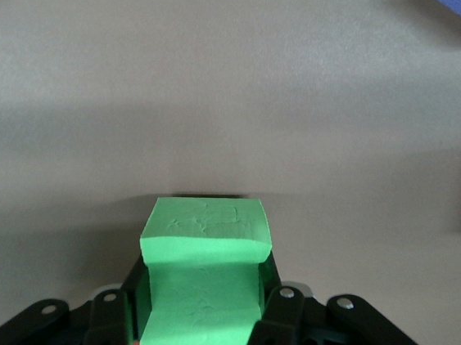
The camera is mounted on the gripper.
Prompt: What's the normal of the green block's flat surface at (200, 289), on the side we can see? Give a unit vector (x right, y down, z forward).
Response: [0.04, 0.22, -0.97]

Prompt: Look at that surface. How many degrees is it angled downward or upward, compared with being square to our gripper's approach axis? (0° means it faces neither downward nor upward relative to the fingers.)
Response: Down by 2 degrees.

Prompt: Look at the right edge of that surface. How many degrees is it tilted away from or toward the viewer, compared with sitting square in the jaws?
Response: Away by 1 degree.

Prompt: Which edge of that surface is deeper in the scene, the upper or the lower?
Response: Lower.

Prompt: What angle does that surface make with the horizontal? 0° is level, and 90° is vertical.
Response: 3 degrees.

